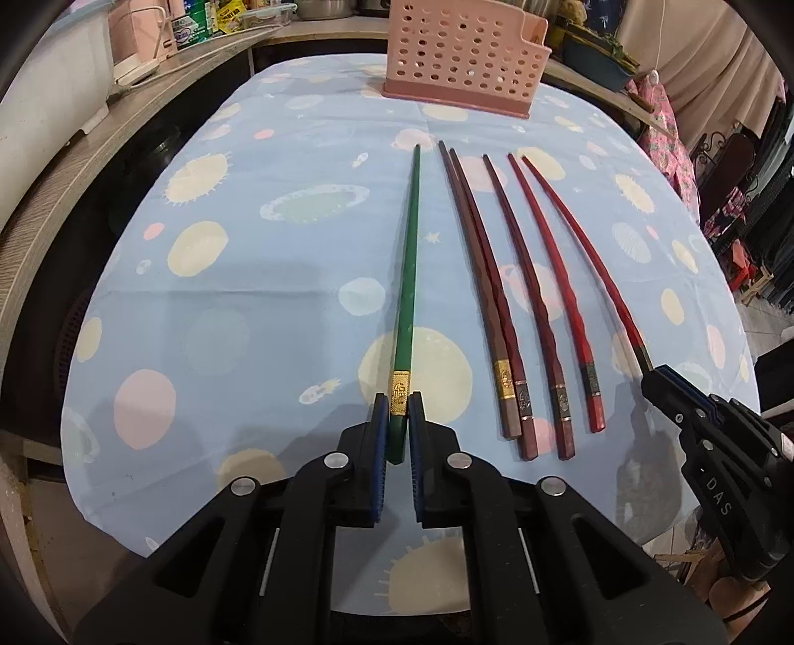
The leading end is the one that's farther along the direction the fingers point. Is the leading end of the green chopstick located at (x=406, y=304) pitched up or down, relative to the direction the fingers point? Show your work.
Ends: upper (x=417, y=145); lower (x=394, y=464)
Axis, lower to upper (right, down, forward): x=0.08, y=-0.88, z=0.48
Fingers: x=-0.01, y=-0.27, z=0.96
Result: Up.
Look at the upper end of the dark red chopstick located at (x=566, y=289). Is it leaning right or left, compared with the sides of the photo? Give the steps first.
Ends: upper (x=509, y=154); lower (x=598, y=431)
Result: Left.
